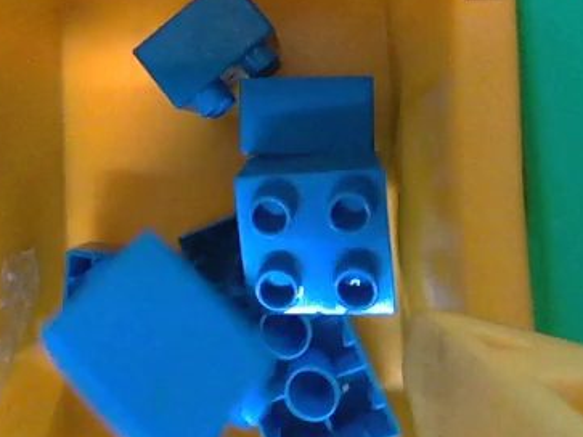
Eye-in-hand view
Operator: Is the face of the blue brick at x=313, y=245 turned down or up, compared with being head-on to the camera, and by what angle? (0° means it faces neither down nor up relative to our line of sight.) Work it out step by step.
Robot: Normal (right, down, forward): (-0.04, 0.16, -0.99)
Result: down by 11 degrees
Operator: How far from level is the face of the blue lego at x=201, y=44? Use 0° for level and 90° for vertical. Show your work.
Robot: Normal (right, down, forward): (-0.07, 0.13, -0.99)
Up: (-0.03, 0.13, -0.99)
Result: 2 degrees
